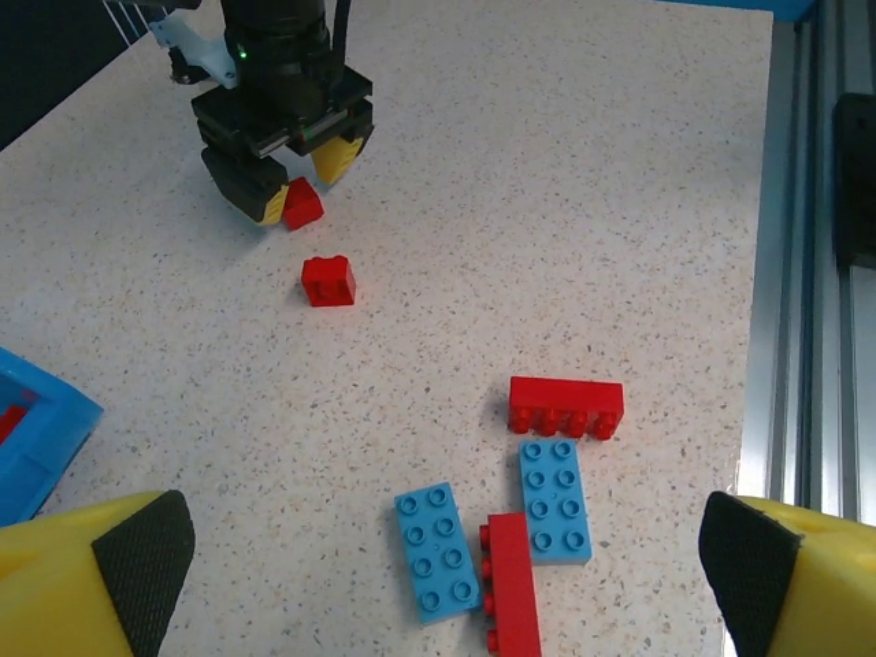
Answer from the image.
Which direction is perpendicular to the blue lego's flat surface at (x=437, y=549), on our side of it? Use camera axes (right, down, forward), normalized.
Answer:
x=-0.11, y=-0.57, z=-0.82
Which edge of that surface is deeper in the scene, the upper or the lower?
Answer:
the upper edge
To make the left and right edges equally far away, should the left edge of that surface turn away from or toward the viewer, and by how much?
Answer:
turn it toward the viewer by 7 deg
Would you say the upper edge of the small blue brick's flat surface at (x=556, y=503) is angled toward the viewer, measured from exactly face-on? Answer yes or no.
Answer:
no
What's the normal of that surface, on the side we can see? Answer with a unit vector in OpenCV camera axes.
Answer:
x=-0.06, y=-0.56, z=-0.83
